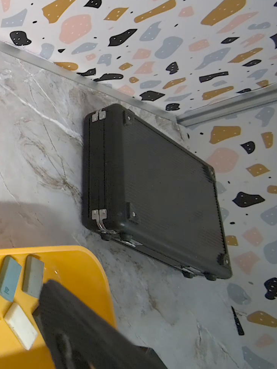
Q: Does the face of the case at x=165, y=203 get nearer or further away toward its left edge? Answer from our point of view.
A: Nearer.
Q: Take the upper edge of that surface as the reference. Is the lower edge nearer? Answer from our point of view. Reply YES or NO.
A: YES
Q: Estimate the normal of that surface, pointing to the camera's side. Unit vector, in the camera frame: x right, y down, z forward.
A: [0.88, -0.17, -0.44]
